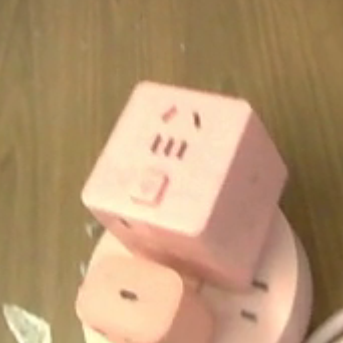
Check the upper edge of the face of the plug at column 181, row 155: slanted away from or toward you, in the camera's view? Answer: Away from me
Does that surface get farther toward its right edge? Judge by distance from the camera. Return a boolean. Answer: False
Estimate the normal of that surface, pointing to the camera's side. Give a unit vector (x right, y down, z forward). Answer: [-0.35, -0.46, -0.82]
